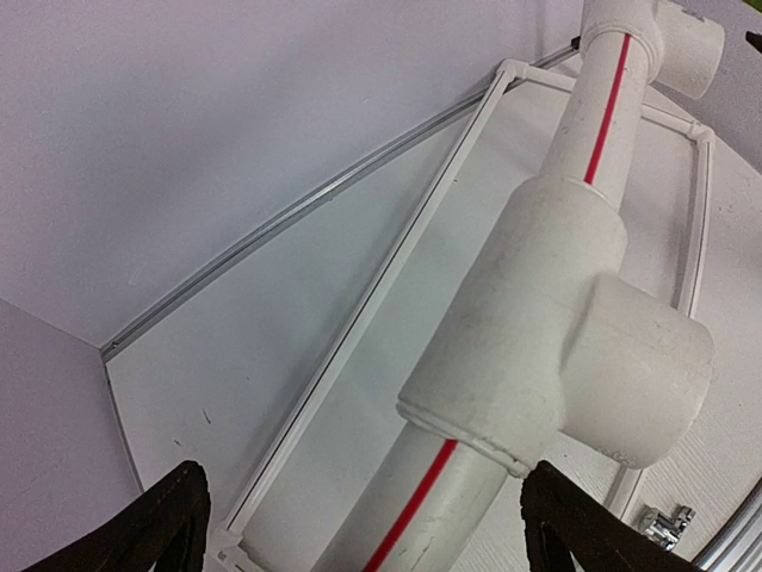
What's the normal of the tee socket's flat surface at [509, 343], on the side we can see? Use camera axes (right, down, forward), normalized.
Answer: [-0.27, -0.42, -0.87]
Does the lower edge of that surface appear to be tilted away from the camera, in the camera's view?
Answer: Nope.
